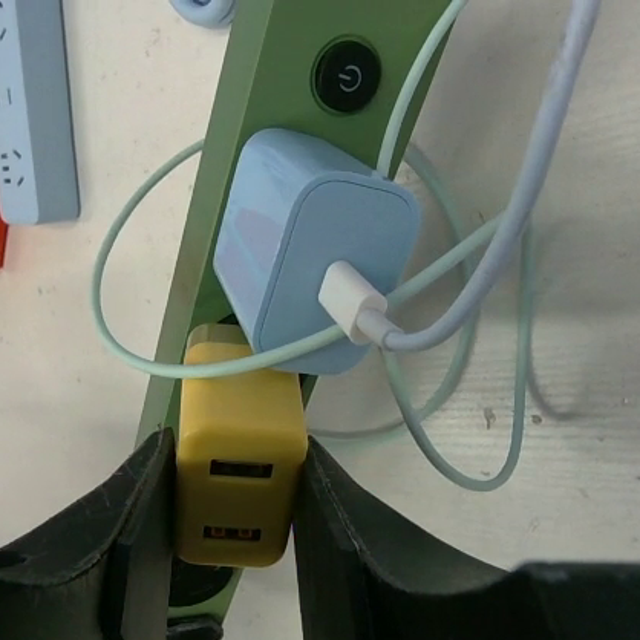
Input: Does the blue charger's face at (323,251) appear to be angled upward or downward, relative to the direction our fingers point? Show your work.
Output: Normal (right, down, forward): x=0.16, y=0.42, z=-0.90
Fingers: x=-0.08, y=-0.71, z=0.70
Result: up
